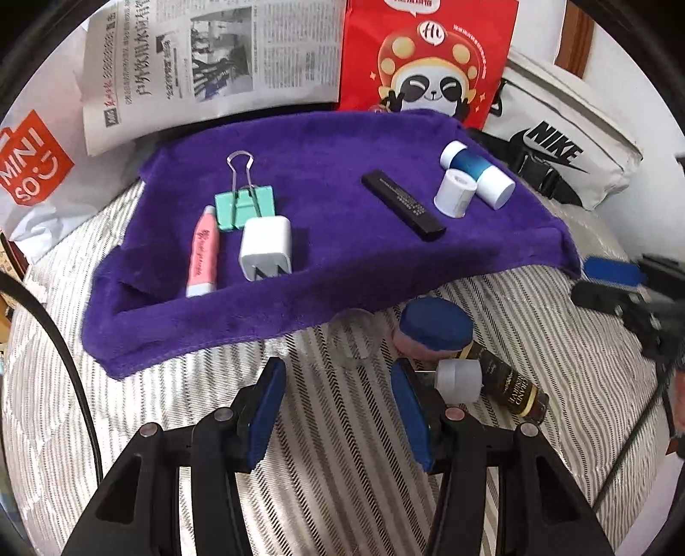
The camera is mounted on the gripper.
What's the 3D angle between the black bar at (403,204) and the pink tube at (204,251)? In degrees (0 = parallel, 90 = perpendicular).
17 degrees.
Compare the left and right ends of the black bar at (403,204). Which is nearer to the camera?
Right.
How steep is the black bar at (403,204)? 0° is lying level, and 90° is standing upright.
2 degrees.
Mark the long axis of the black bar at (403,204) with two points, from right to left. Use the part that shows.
(438,239) and (366,171)
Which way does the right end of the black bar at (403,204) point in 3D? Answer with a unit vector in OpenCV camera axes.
[0.54, 0.73, -0.42]
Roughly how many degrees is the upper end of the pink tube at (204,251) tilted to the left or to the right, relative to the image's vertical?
4 degrees right.
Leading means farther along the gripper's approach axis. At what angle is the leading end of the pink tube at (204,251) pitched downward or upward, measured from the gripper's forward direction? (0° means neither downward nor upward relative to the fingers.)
43 degrees up.
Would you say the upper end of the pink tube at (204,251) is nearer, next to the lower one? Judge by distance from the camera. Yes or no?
No.
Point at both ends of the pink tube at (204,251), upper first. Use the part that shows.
(208,206) and (202,297)
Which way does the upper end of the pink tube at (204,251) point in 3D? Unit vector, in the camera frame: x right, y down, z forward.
[-0.28, -0.79, 0.55]
